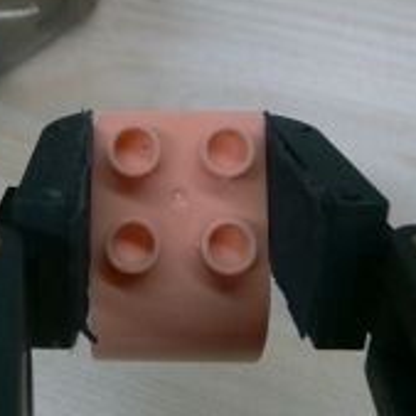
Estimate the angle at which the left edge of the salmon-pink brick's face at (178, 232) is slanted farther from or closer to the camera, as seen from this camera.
closer by 4°

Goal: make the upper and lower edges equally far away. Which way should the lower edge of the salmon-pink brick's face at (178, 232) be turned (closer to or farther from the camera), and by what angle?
turn it farther from the camera by 2°

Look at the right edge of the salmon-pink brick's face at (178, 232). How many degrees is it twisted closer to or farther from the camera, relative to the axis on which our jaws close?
closer by 1°

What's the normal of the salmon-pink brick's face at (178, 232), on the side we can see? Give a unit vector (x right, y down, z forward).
x=0.13, y=-0.09, z=-0.99

